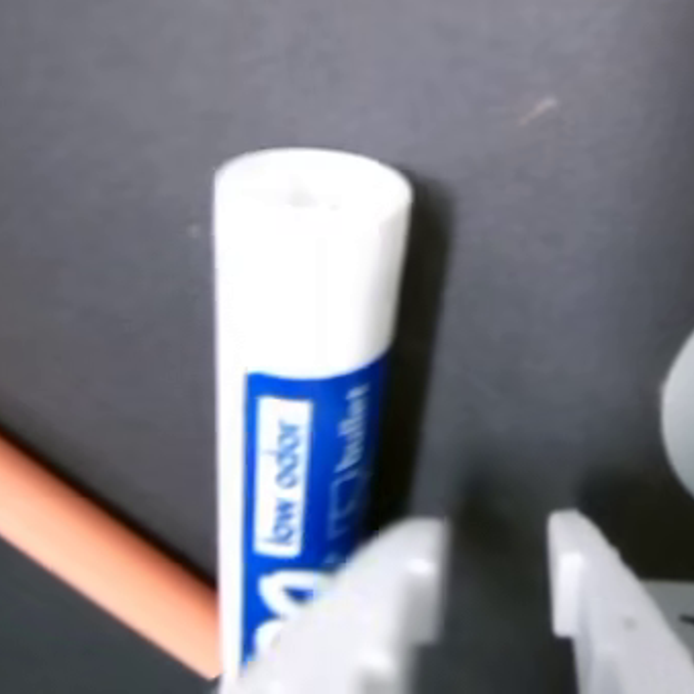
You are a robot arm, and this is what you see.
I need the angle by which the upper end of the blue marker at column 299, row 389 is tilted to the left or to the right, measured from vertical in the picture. Right by 4°
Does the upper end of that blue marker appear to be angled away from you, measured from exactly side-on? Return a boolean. False
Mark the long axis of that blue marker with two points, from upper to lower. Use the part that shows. column 317, row 150 and column 277, row 675
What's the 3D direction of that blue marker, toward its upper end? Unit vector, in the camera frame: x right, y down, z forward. (0.07, -0.84, -0.54)
